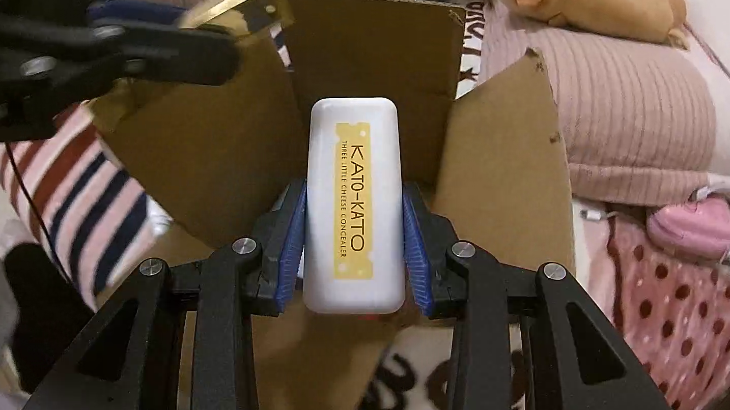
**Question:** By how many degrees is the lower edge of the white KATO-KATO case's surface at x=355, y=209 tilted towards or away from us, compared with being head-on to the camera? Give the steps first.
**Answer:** Normal (right, down, forward): (-0.04, -0.20, -0.98)
Result: 10° towards us

